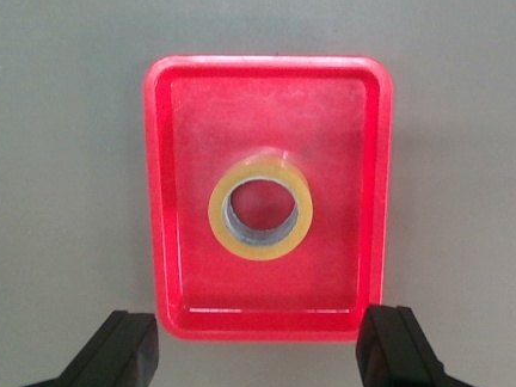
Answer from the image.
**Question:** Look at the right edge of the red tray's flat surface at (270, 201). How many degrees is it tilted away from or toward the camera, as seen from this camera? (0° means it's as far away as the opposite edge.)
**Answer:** 2° toward.

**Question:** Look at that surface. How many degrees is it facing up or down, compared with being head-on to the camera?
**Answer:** 16° down.

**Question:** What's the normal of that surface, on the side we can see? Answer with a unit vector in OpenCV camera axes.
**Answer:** (-0.07, 0.26, -0.96)

